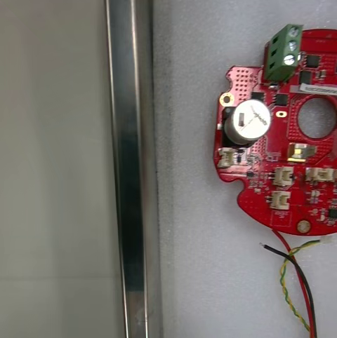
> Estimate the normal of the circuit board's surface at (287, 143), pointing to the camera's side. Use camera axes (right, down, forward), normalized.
[0.00, -0.05, -1.00]
